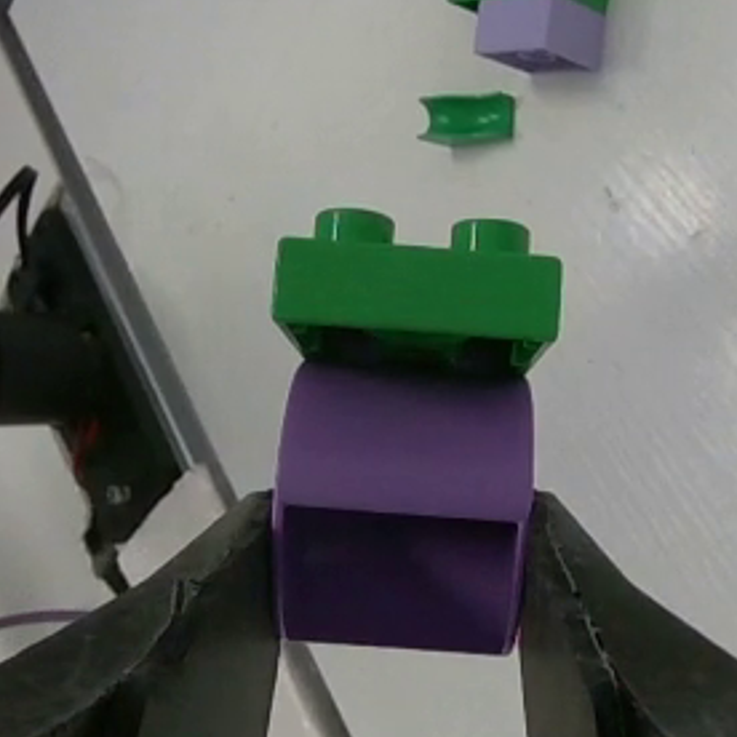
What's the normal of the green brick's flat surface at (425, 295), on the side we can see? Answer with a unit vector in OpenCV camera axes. [-0.04, 0.04, -1.00]
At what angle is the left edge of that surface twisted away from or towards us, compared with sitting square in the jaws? 2° towards us.
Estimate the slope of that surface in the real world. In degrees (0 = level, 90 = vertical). 45°.
